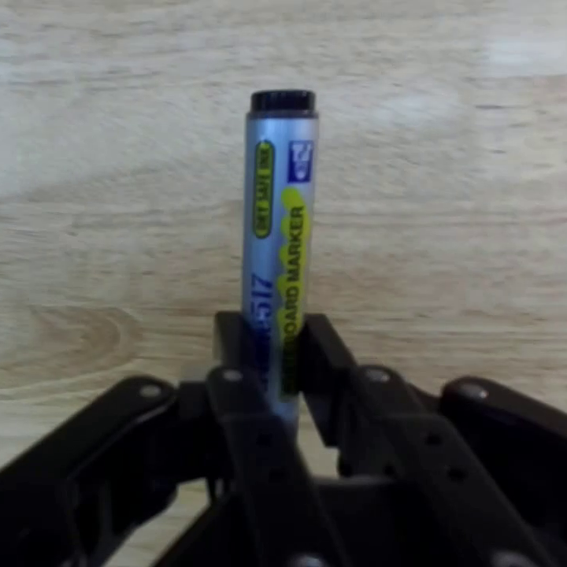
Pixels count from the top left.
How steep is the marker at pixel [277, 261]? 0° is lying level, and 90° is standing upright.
7 deg
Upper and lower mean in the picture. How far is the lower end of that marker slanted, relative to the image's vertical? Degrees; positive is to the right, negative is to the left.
-1
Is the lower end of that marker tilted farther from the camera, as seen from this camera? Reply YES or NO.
YES
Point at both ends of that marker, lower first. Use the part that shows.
[273, 428] and [282, 90]
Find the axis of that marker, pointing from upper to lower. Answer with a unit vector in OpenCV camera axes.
(-0.03, 0.97, 0.26)
